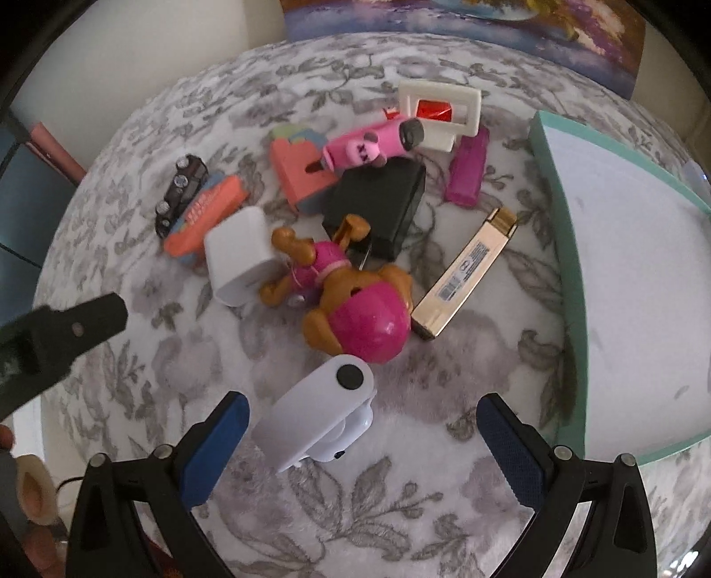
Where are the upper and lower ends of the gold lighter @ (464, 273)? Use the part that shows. (509, 211) and (417, 333)
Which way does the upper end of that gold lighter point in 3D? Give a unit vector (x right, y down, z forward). x=0.66, y=-0.74, z=0.15
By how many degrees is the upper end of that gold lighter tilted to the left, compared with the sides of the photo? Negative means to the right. -37
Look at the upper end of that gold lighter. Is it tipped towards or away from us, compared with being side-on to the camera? Away from us.
